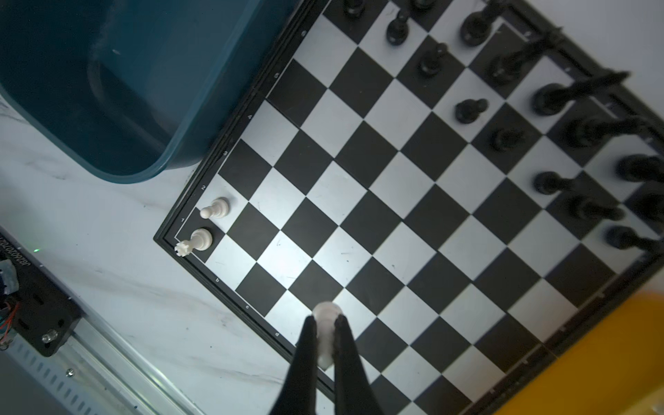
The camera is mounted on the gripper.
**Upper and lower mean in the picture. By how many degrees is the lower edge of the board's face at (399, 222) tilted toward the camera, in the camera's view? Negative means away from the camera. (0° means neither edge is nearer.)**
-13

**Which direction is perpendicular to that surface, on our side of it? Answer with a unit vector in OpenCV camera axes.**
[-0.09, 0.17, -0.98]

